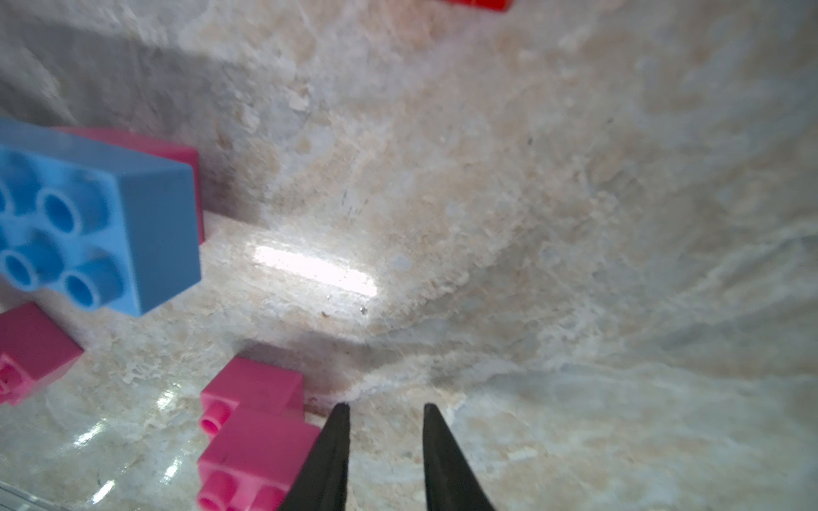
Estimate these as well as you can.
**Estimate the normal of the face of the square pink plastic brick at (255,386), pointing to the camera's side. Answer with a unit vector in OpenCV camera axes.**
x=0.15, y=-0.92, z=-0.37

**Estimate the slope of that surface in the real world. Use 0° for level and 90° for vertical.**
89°

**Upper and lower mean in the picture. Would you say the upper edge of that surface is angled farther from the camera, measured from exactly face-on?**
Yes

